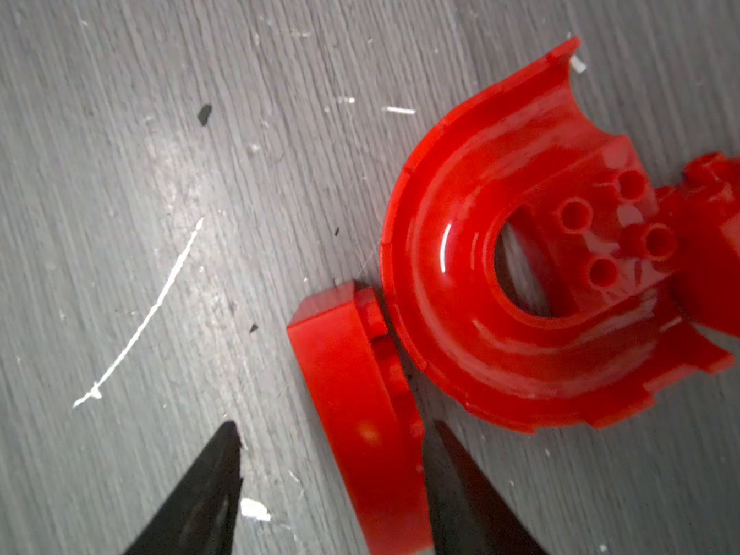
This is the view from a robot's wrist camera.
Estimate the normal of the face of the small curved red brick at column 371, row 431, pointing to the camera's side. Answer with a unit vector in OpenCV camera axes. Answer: x=0.04, y=0.17, z=-0.98
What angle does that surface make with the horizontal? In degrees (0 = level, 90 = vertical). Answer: 1°
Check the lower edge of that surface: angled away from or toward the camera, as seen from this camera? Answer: away from the camera
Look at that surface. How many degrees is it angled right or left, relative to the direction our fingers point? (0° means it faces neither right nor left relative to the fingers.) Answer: 4° left
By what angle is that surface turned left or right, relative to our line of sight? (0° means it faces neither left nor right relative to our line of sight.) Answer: 2° right
